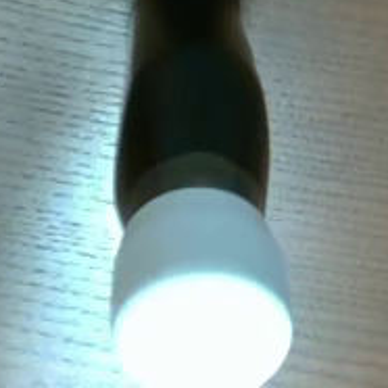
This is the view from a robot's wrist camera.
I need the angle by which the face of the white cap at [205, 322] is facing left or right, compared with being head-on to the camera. Right by 5 degrees
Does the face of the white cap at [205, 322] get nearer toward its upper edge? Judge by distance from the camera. Yep
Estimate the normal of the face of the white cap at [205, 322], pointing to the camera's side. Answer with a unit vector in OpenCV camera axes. [0.05, 0.57, -0.82]
